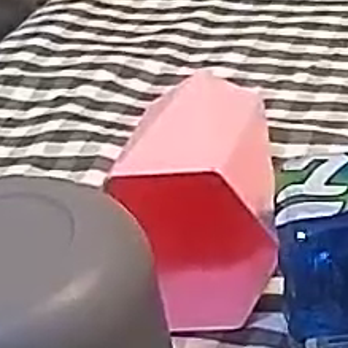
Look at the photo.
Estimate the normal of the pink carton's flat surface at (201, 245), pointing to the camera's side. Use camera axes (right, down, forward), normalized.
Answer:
[-0.16, 0.43, -0.89]
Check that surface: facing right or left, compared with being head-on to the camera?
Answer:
Left
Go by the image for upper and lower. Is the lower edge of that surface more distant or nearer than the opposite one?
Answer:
More distant
